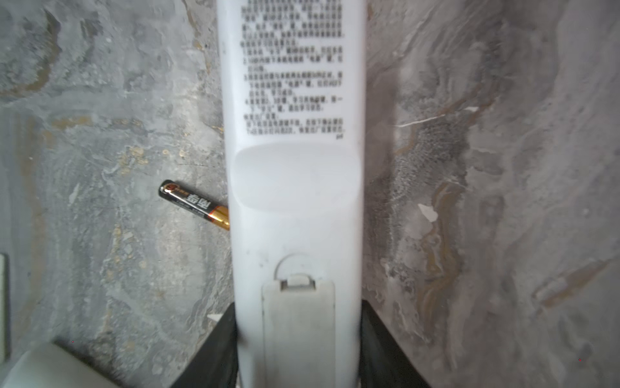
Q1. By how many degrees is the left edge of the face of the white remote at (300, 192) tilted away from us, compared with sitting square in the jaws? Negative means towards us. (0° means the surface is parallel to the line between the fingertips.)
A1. -1

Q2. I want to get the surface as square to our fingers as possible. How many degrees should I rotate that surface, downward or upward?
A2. Turn it downward by 21 degrees

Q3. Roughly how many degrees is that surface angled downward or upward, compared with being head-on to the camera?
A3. Downward by 6 degrees

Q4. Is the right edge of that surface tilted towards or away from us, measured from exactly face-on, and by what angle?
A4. Away from us by 3 degrees

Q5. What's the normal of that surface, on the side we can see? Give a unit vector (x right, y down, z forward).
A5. (0.09, 0.11, -0.99)

